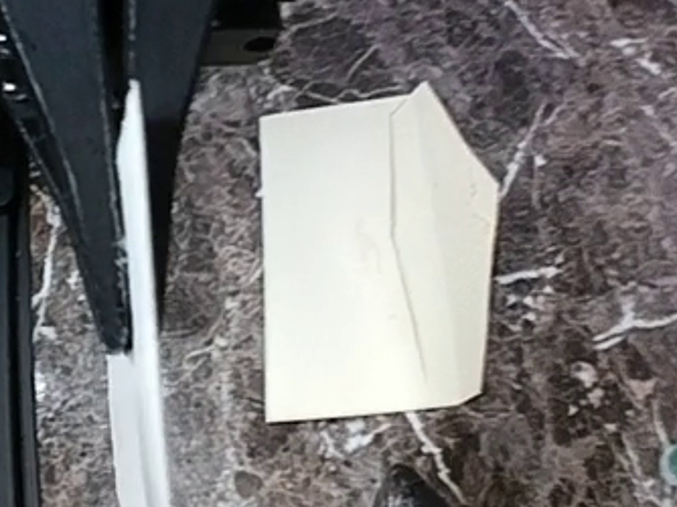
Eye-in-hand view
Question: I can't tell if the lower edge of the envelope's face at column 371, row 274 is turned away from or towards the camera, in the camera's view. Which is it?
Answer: towards

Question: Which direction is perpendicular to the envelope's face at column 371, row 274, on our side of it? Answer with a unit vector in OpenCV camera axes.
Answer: [-0.10, -0.44, -0.89]

